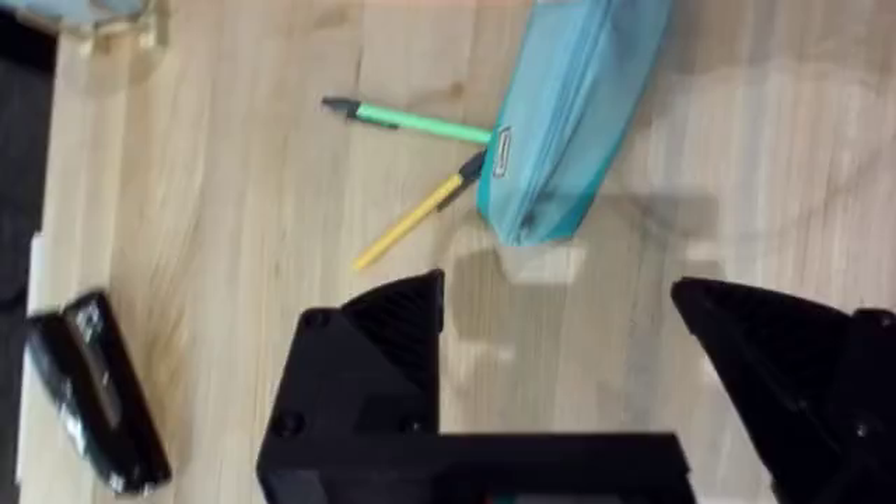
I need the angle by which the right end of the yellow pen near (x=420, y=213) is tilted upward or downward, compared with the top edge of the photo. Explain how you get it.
Ends: right (x=488, y=157); left (x=353, y=267)
Result: 39° up.
